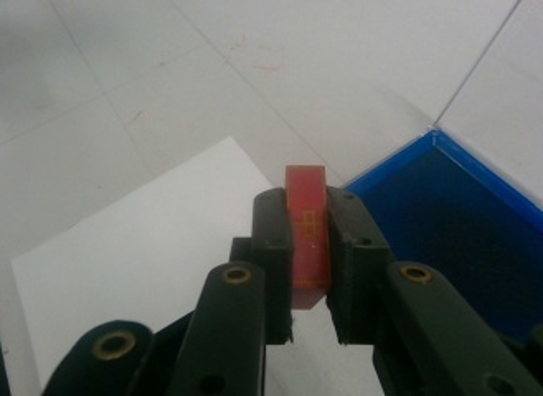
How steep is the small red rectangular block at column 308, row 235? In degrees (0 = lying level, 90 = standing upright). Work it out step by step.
Ends: upper column 302, row 165; lower column 315, row 307
Axis, lower to upper (right, down, forward): (-0.03, -0.89, 0.46)
Up: (-0.10, -0.51, -0.86)
Result: 3 degrees
